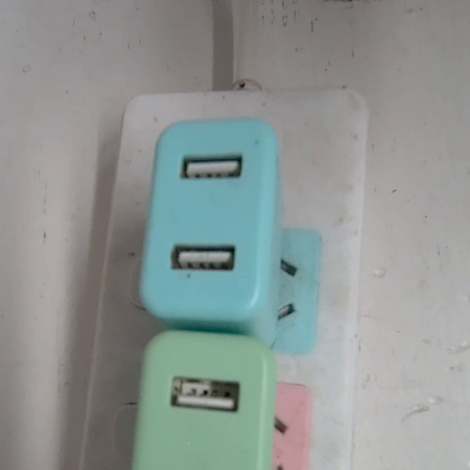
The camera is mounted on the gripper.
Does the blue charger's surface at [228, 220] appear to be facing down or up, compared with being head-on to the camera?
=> up
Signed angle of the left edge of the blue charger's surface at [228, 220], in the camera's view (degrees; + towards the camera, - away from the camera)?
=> -7
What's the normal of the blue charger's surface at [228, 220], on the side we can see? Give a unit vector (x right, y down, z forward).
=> [-0.10, -0.38, -0.92]
